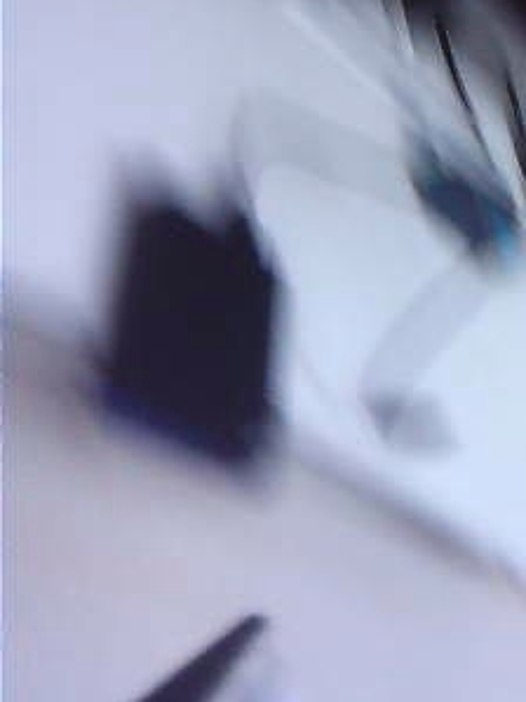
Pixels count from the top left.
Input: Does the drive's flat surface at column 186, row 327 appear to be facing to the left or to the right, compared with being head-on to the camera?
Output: to the right
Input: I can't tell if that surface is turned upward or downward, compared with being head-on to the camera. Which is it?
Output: upward
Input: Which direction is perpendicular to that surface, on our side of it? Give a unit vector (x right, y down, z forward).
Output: (0.68, -0.51, -0.52)
